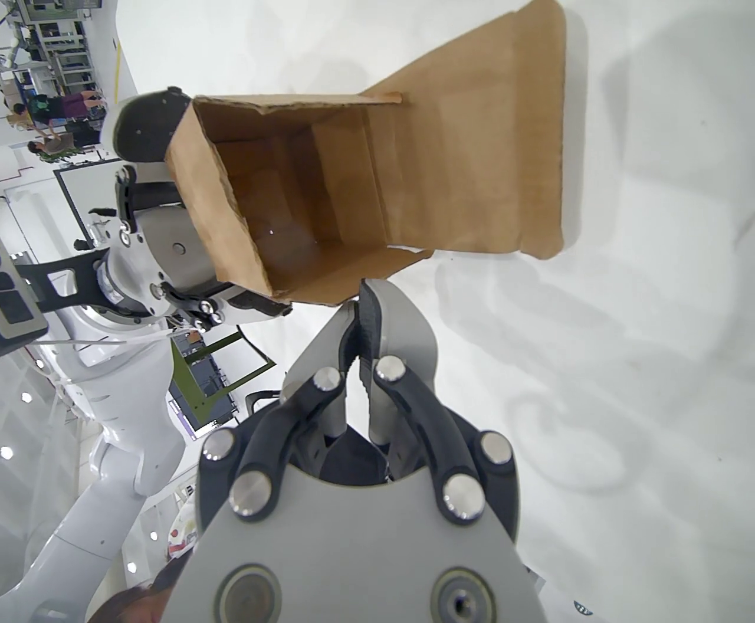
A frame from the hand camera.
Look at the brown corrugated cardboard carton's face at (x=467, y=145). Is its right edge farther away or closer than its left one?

Closer

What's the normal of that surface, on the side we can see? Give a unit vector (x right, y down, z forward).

(-0.67, 0.46, -0.59)

